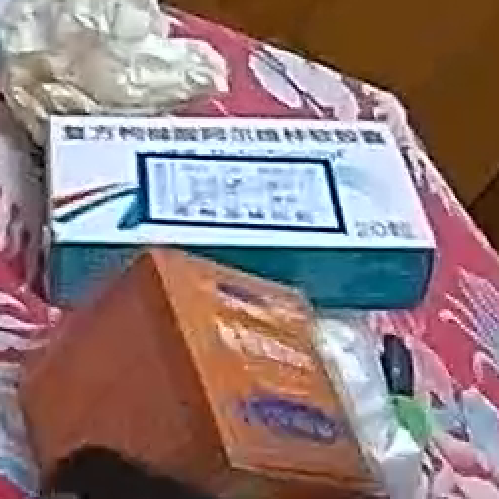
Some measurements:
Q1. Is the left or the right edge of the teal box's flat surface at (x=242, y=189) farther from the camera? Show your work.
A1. Normal (right, down, forward): (0.14, -0.77, -0.63)
Result: right

